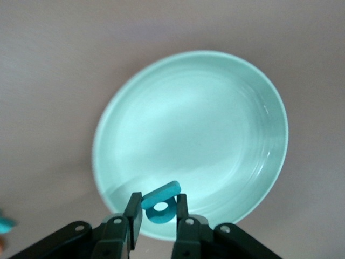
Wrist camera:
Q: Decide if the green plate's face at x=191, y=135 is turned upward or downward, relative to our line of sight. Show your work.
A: Normal (right, down, forward): (0.20, 0.31, -0.93)
Result: downward
